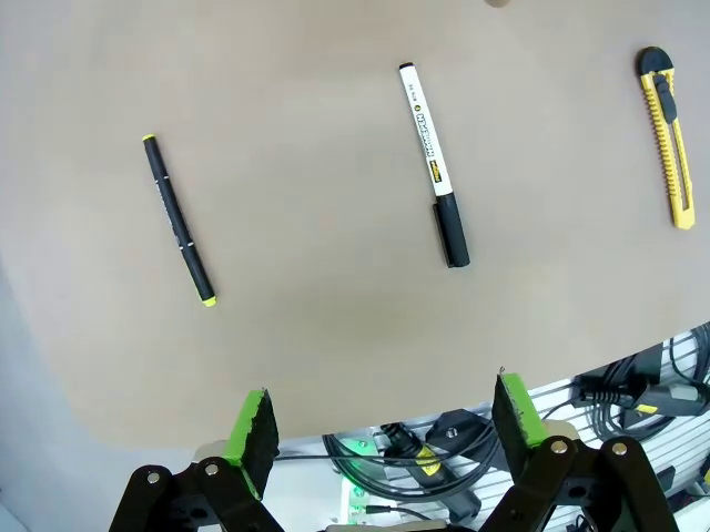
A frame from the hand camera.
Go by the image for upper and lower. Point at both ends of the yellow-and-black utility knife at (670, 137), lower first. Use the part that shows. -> (684, 229) and (646, 47)
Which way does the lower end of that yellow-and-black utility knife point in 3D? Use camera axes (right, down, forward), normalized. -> (0.36, 0.89, 0.27)
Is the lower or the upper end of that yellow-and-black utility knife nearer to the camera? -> Upper.
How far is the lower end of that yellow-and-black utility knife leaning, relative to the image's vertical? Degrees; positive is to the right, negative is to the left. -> 12
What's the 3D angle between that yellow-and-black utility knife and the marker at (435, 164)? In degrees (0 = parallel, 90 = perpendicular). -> 6 deg.
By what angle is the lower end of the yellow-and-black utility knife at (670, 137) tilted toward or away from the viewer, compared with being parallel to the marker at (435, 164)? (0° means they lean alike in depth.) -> 6 deg away.
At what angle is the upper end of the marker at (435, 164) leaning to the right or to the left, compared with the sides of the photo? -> 15 deg left.
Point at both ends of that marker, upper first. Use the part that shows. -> (405, 63) and (460, 267)
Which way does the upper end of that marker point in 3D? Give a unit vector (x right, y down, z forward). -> (-0.28, -0.94, -0.21)
